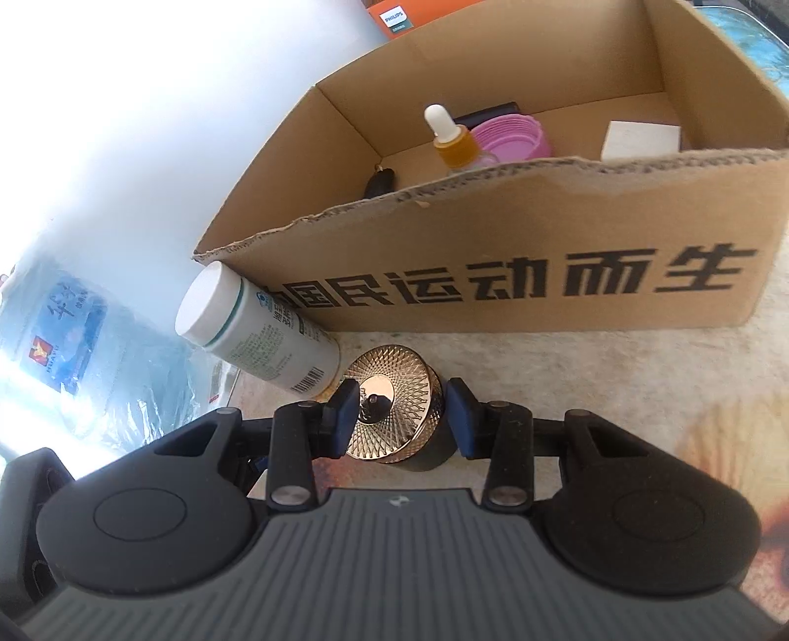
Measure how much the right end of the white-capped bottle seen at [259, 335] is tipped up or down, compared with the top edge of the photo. down by 32°
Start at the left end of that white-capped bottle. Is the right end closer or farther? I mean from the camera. farther
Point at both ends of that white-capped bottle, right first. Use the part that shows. [333, 378] and [188, 289]
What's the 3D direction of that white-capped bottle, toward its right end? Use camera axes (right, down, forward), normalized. [0.57, 0.48, 0.67]
